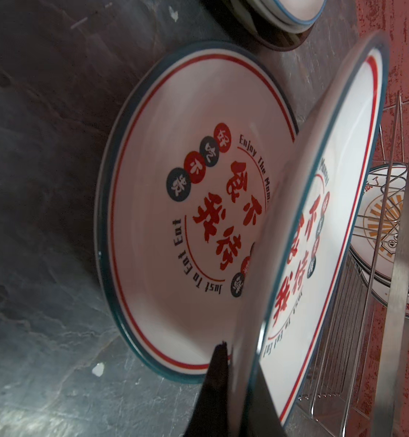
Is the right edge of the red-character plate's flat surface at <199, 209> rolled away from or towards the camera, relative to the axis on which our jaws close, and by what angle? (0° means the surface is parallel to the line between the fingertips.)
Away from the camera by 52 deg.
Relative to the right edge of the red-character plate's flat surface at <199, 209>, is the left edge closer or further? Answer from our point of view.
Closer.
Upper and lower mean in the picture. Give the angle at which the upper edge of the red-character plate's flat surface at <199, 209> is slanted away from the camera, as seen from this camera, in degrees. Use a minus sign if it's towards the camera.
-6
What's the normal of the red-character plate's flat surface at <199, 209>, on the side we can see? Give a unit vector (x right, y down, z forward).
x=0.71, y=0.10, z=-0.69
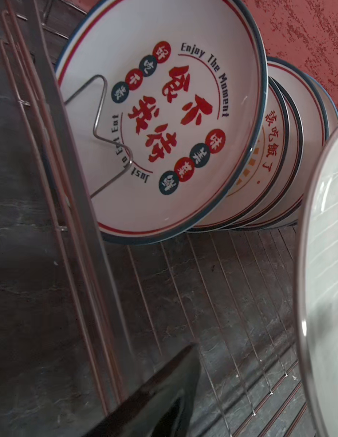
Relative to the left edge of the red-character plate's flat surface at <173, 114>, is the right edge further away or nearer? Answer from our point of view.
Nearer.
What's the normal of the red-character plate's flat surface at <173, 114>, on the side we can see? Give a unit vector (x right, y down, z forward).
x=-0.68, y=-0.10, z=-0.72
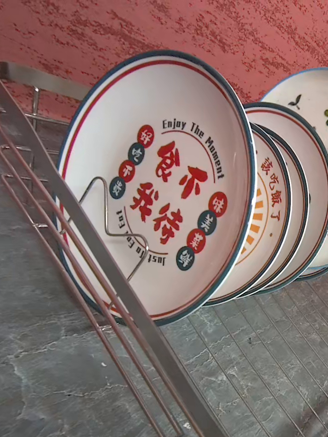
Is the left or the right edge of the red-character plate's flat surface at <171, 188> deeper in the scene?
The left edge.
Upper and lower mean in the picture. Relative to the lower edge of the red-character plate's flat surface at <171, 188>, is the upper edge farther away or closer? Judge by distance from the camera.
Farther away.
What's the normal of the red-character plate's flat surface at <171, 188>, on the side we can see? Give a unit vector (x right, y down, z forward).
x=-0.72, y=-0.16, z=-0.67
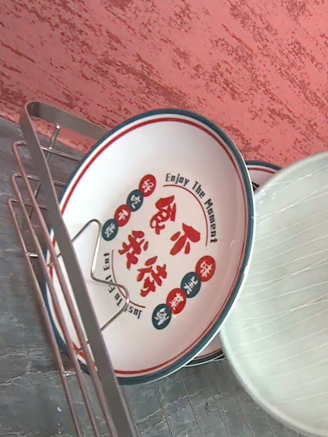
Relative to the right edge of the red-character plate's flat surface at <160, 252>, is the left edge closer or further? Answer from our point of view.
Further.
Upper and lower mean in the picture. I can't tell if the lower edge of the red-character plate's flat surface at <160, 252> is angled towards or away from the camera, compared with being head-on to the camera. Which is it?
Towards the camera.
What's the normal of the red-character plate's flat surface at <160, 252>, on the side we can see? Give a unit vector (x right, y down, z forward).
x=-0.63, y=-0.33, z=-0.70
